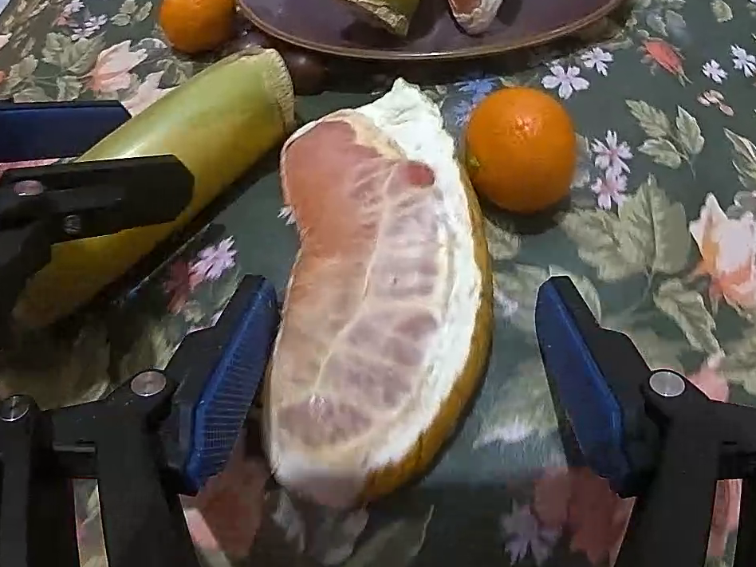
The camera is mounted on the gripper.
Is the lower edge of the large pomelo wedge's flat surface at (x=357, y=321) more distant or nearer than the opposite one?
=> nearer
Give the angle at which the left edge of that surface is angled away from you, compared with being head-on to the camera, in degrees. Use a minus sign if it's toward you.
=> 22
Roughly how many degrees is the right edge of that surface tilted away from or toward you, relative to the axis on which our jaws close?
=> toward me by 16 degrees
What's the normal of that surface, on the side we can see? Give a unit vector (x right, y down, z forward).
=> x=-0.32, y=-0.41, z=-0.85
